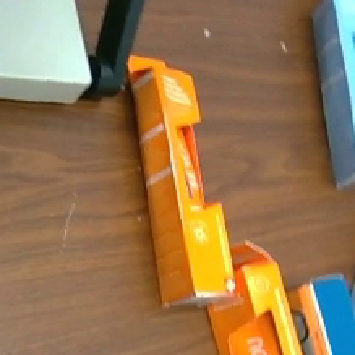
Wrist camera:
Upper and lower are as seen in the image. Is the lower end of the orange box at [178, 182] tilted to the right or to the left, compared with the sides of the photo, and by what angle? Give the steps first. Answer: Ends: lower [202, 304]; upper [151, 50]
Result: 11° right
